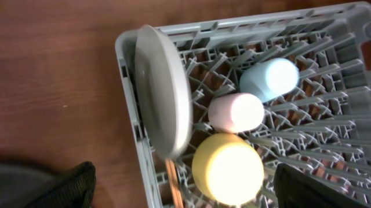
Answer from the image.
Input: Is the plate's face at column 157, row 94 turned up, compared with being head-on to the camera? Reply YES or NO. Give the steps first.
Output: Normal (right, down, forward): x=-0.85, y=0.17, z=-0.50
Result: NO
